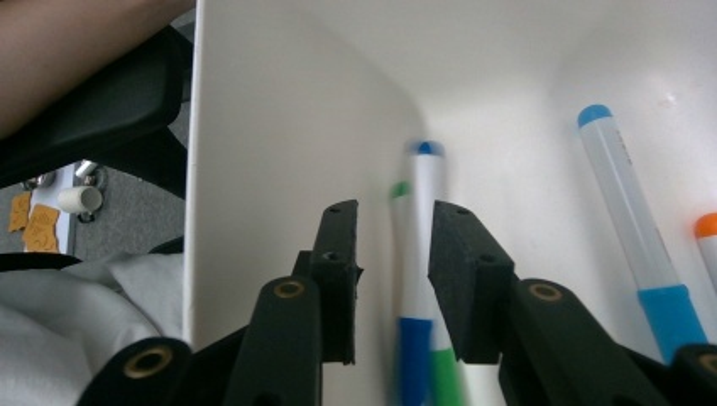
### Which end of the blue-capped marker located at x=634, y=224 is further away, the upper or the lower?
The upper end

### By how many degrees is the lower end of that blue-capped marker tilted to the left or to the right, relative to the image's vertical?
To the right by 21°

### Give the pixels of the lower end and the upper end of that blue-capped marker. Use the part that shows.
x=687, y=360 and x=589, y=107

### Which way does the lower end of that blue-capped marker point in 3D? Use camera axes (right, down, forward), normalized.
(0.12, 0.94, -0.32)

